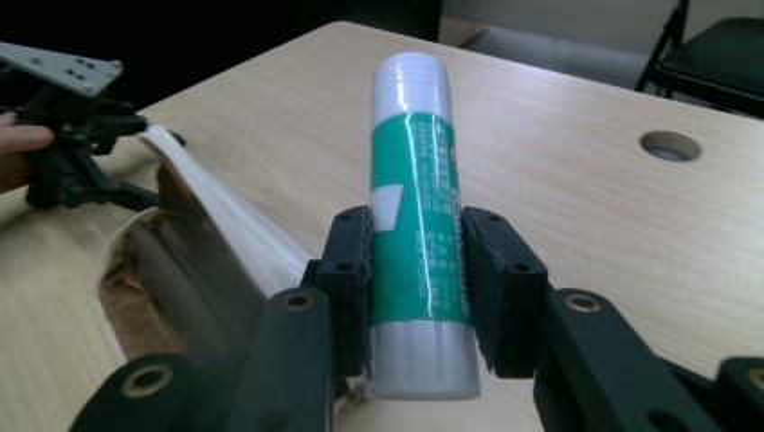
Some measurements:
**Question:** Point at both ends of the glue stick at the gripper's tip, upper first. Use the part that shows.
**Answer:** x=413, y=52 and x=419, y=399

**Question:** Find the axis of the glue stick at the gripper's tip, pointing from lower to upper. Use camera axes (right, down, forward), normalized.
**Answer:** (0.02, -0.91, 0.42)

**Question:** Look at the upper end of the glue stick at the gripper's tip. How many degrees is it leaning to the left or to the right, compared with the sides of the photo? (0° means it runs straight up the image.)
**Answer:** 1° left

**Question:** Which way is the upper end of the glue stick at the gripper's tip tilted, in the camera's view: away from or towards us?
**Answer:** Away

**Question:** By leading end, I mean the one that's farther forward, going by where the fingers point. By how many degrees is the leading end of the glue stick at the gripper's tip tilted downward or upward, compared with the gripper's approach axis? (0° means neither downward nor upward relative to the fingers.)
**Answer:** 47° up

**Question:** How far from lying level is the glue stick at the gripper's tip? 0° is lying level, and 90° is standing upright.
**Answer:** 19°

